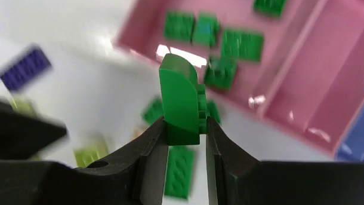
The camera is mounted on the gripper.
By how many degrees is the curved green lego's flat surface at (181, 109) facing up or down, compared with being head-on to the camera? down by 28 degrees
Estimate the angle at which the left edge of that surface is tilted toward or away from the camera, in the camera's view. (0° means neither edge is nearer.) away from the camera by 5 degrees
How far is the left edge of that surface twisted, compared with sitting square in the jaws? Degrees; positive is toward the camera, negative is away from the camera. -1
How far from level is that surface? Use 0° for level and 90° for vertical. 20 degrees
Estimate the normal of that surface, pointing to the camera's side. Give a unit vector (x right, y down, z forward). (-0.07, 0.45, -0.89)
